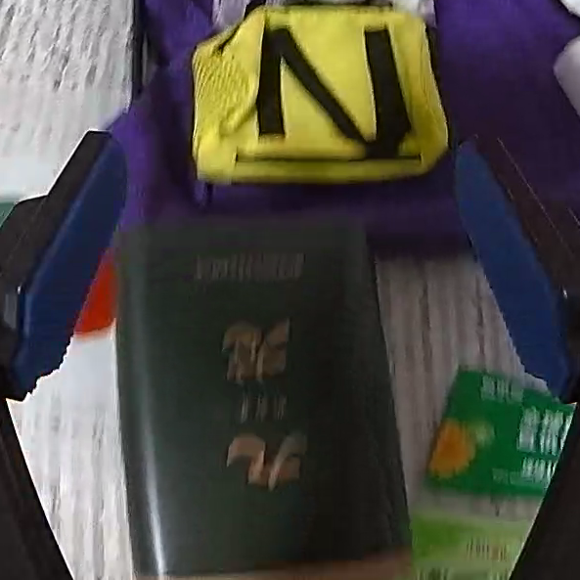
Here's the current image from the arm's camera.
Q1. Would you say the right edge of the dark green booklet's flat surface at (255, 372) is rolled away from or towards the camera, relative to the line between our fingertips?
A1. Away from the camera

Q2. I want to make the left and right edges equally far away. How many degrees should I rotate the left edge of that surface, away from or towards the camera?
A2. Turn it 6 degrees away from the camera

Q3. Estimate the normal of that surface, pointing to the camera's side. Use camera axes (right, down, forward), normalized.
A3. (0.16, -0.16, -0.97)

